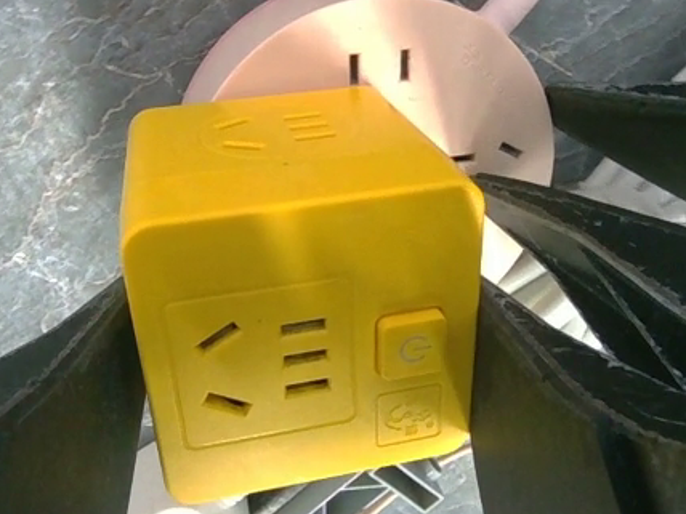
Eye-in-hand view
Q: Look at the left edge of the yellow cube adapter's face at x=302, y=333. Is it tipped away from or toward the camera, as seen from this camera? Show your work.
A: Normal (right, down, forward): (0.23, 0.45, -0.86)
Result: toward the camera
